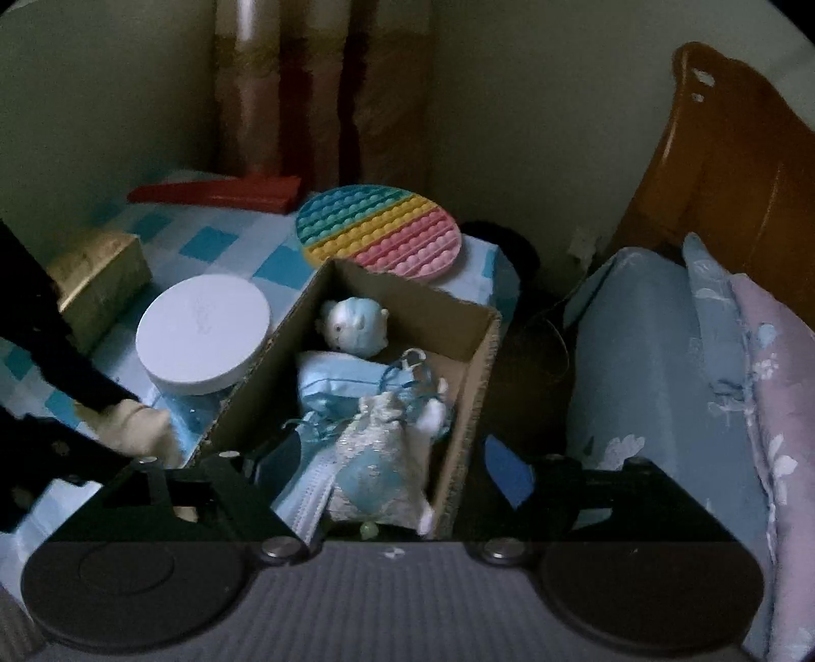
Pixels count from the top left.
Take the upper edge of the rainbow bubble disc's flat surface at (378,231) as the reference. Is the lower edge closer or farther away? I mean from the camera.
Closer.
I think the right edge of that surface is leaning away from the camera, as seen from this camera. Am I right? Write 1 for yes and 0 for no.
1
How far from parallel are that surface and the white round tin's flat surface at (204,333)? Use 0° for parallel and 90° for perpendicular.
1 degree.
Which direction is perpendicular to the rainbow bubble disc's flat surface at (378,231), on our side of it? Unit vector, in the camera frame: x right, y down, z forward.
(0.17, -0.65, -0.74)
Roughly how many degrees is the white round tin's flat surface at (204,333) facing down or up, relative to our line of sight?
41 degrees up.
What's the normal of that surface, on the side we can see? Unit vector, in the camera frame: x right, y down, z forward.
(0.15, -0.65, -0.75)
